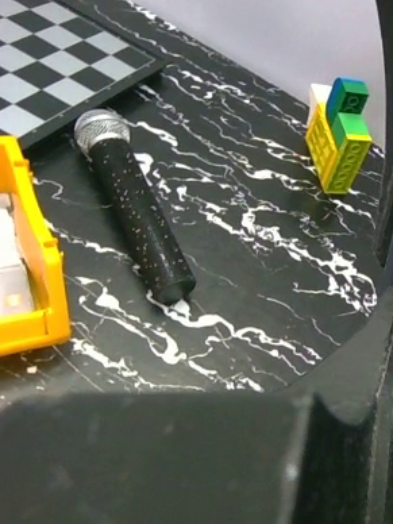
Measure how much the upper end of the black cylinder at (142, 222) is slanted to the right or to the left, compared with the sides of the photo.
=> 24° left
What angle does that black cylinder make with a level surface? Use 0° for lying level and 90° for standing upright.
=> 4°
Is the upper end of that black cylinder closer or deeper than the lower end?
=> deeper
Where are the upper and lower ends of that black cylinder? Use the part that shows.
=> (105, 139) and (177, 301)
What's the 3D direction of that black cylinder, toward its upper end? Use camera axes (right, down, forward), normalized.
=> x=-0.36, y=-0.81, z=0.46
